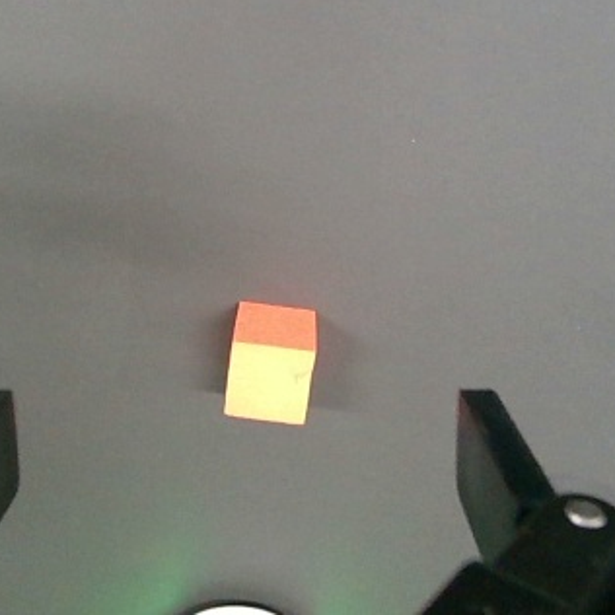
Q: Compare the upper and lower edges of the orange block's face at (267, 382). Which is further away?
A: The lower edge.
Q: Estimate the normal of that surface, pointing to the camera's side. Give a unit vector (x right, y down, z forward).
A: (0.03, 0.46, -0.89)
